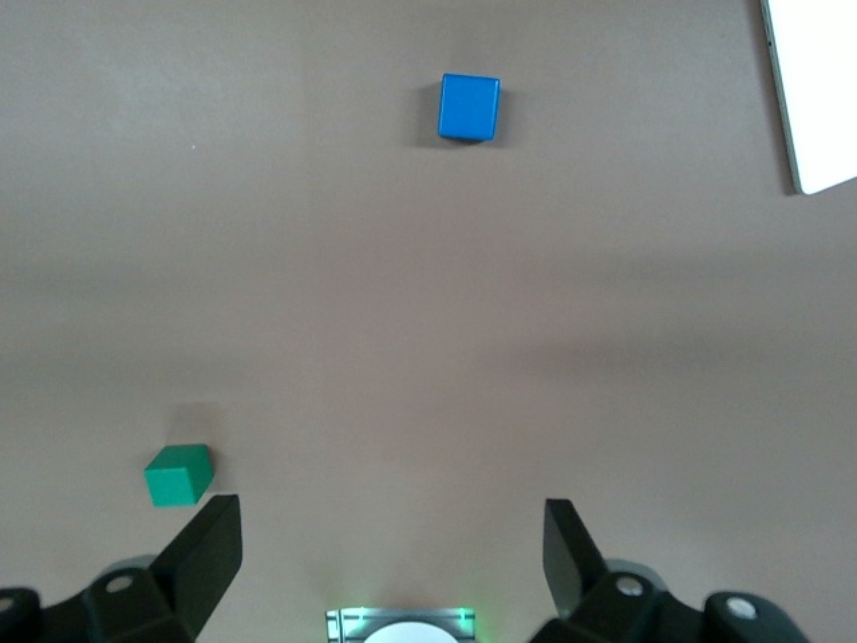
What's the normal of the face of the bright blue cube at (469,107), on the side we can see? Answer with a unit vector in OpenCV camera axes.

[0.05, 0.34, -0.94]

